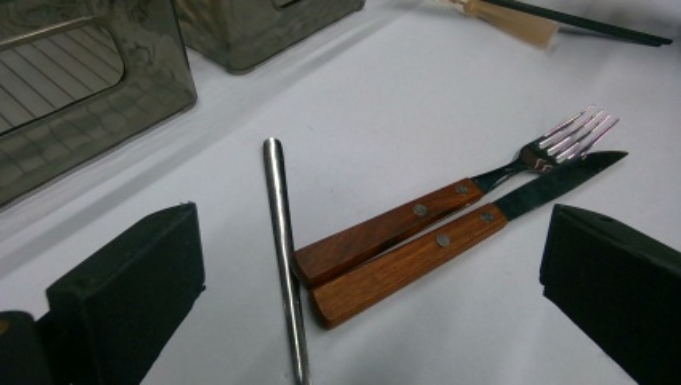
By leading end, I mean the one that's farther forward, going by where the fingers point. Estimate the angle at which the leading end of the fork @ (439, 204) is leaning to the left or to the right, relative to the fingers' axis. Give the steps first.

Ends: right (616, 117); left (296, 274)
Axis, left to right (right, down, forward): [0.84, -0.34, 0.43]
Fingers: [0.00, -0.30, 0.95]
Result: To the right by 58 degrees

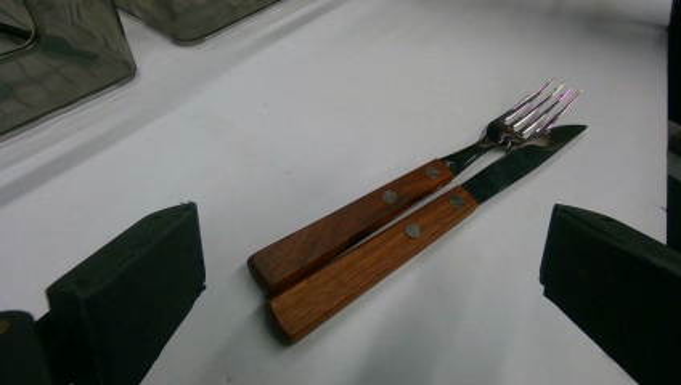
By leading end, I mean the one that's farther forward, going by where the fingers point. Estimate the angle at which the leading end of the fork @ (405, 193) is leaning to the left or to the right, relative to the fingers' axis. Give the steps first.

Ends: right (578, 89); left (255, 282)
Axis, left to right (right, down, forward): [0.76, -0.40, 0.51]
Fingers: [0.00, -0.30, 0.95]
Result: To the right by 51 degrees

